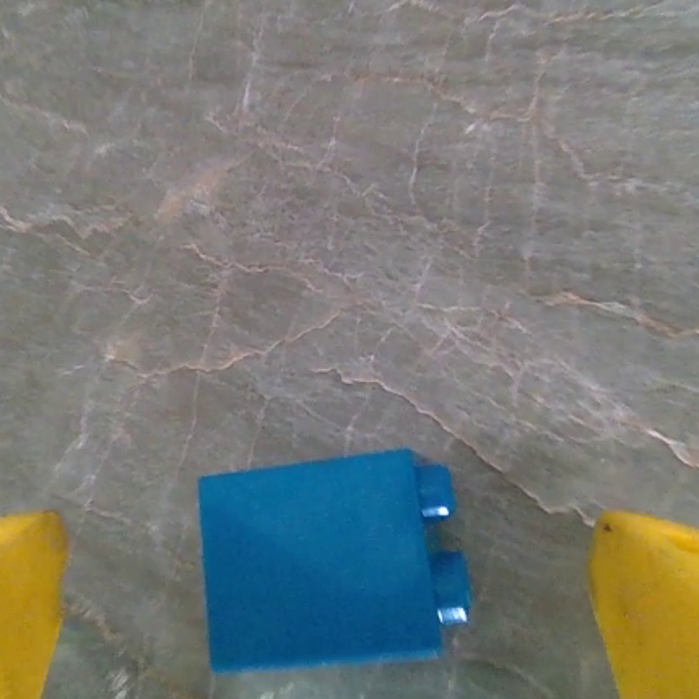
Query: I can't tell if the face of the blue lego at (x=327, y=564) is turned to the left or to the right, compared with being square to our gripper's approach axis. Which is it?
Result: To the left
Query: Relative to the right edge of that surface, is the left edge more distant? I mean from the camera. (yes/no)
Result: Yes
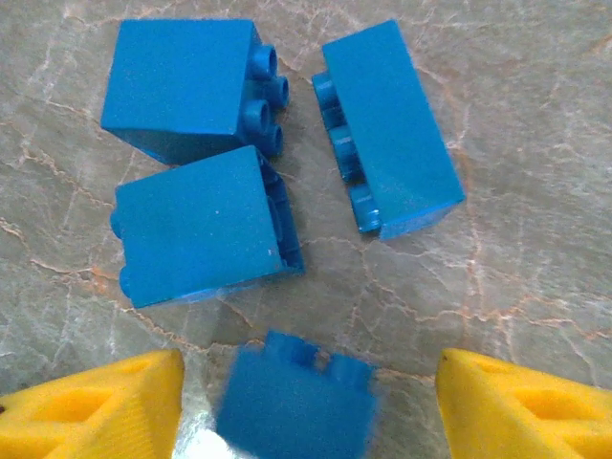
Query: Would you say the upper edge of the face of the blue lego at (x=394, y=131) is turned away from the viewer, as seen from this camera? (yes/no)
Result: Yes
